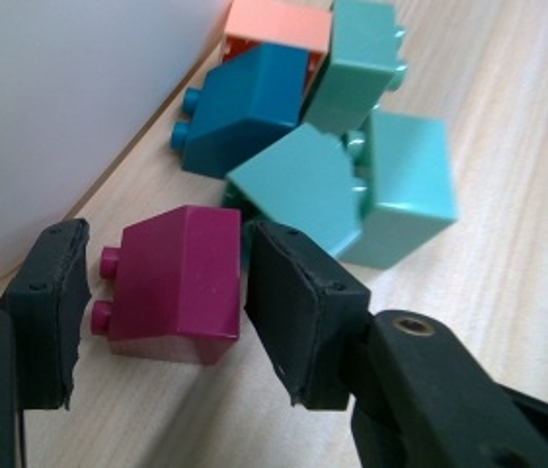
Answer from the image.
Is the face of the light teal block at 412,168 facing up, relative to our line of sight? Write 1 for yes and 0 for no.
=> 1
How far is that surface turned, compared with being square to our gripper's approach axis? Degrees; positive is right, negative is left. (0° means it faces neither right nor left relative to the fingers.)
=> 1
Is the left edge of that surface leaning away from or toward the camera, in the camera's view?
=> toward
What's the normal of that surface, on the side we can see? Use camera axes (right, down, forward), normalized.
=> [0.30, -0.45, -0.84]
